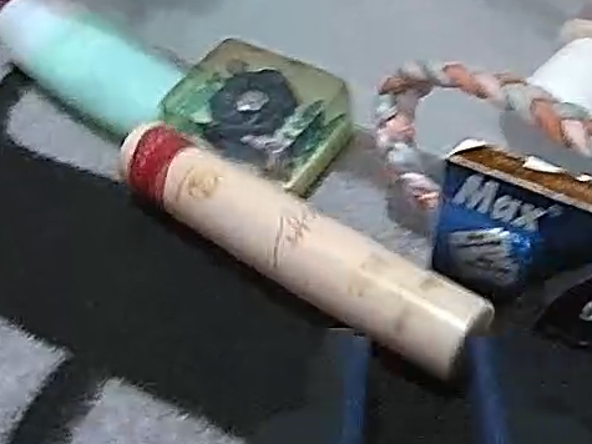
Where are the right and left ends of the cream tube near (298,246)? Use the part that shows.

(475,350) and (125,138)

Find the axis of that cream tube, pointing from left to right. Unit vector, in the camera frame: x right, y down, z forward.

[0.76, 0.44, -0.48]

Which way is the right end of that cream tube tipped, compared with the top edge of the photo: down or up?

down

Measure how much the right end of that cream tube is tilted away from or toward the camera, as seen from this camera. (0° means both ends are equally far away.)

toward the camera by 30 degrees

